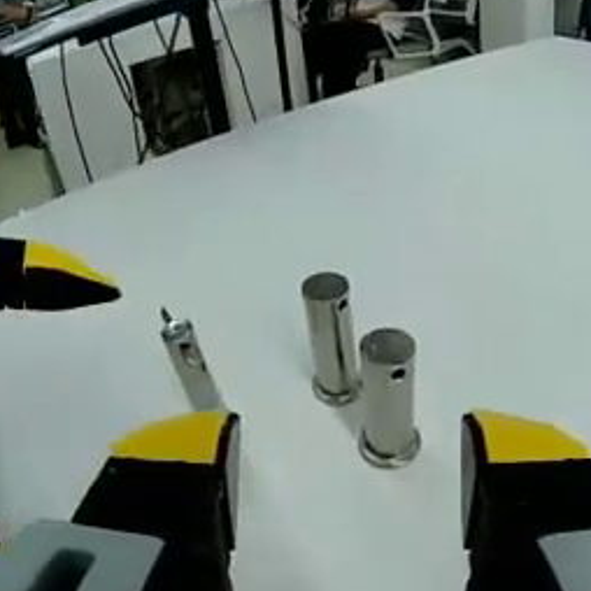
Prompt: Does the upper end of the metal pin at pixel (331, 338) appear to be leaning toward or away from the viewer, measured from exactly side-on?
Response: Toward

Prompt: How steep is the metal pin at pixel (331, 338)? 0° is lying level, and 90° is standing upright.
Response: 89 degrees

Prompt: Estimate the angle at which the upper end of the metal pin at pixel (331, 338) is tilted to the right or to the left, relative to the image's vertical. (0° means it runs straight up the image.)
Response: Left by 6 degrees

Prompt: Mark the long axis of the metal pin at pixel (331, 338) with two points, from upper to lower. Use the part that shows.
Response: (324, 272) and (338, 404)

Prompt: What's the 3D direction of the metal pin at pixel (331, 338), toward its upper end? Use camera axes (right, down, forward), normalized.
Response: [-0.12, -0.78, -0.62]

